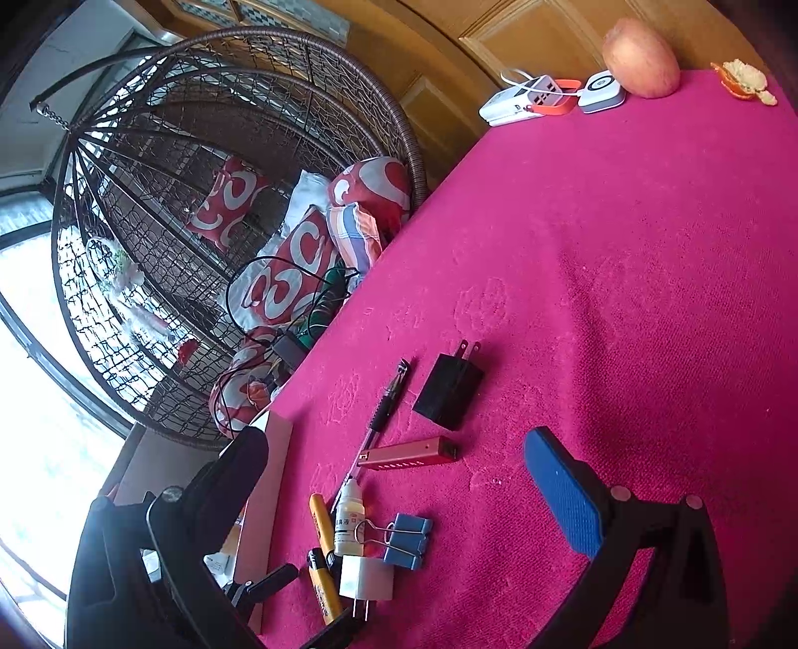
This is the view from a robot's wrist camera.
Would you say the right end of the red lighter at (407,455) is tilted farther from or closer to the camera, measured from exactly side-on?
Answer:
Closer
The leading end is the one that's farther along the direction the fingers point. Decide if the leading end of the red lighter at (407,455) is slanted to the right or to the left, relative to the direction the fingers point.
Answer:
Left
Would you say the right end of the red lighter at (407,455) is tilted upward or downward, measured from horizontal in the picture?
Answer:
Up
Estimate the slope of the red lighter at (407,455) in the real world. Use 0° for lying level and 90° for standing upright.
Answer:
1 degree
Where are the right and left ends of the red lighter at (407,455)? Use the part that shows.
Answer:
(457,446) and (356,462)
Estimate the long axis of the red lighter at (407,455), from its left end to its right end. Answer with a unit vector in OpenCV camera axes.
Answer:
(0.67, -0.40, -0.63)
